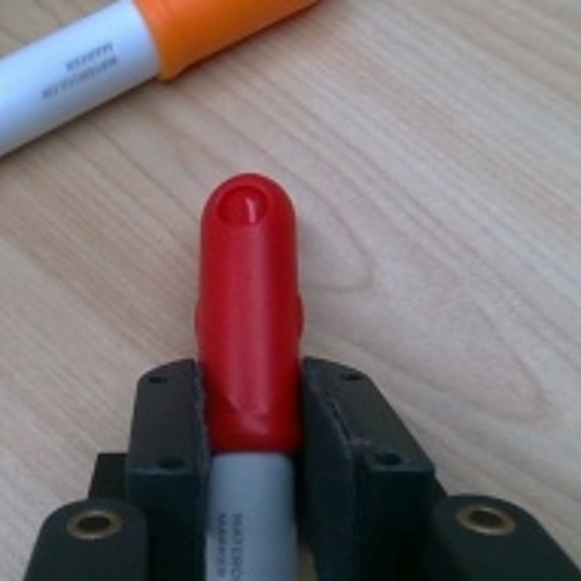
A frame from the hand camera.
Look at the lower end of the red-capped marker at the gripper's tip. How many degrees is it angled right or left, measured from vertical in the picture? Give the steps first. Ends: lower x=253, y=452; upper x=244, y=175
Result: 2 deg right
